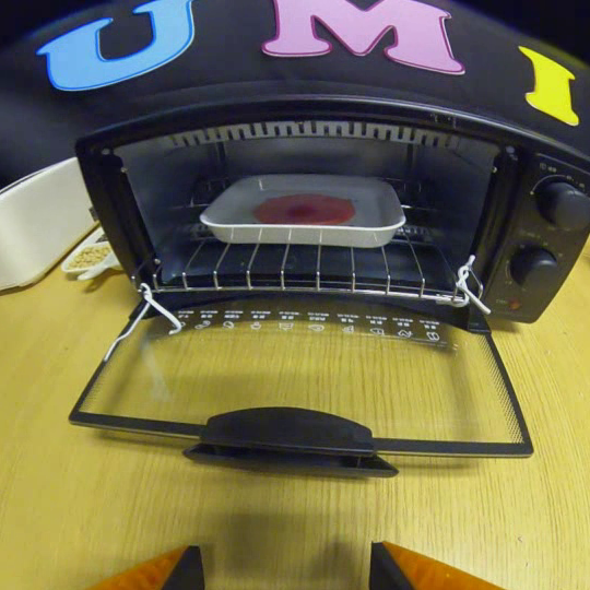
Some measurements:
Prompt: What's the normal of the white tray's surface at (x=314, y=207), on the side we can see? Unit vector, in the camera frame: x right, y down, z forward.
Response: [-0.02, -0.76, -0.65]

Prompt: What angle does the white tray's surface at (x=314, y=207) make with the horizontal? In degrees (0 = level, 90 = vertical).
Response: 3°

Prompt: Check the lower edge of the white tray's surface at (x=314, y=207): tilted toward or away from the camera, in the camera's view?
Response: toward

